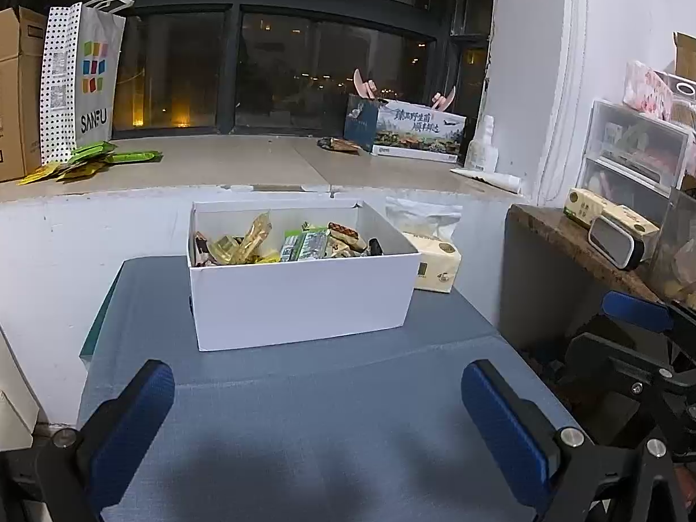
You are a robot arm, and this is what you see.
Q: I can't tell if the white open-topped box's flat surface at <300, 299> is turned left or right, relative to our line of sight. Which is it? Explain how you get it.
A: Normal (right, down, forward): x=0.37, y=0.50, z=-0.78
Result: right
